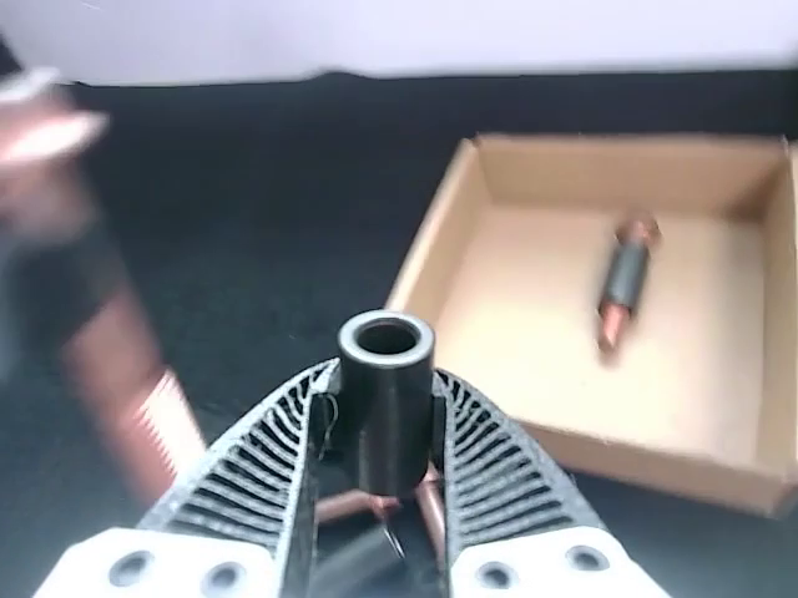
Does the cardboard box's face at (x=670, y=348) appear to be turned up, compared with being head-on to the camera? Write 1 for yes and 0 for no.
1

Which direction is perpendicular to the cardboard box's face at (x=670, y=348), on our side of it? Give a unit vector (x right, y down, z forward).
x=-0.24, y=-0.61, z=-0.76

